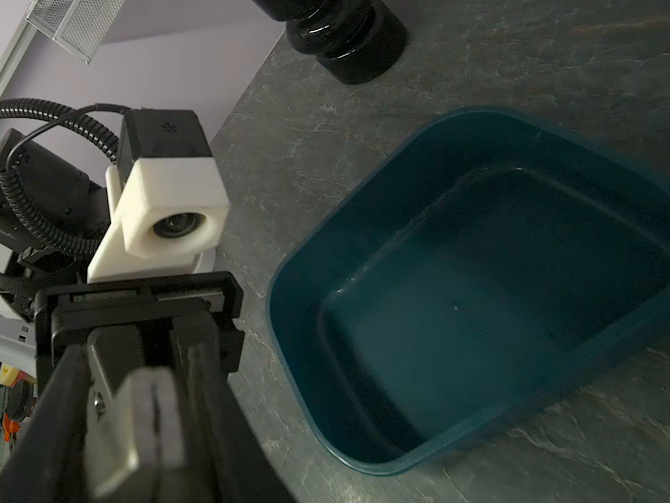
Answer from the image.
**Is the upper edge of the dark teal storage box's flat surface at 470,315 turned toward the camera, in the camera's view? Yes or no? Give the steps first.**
Normal (right, down, forward): x=-0.52, y=-0.33, z=-0.79
Result: No.

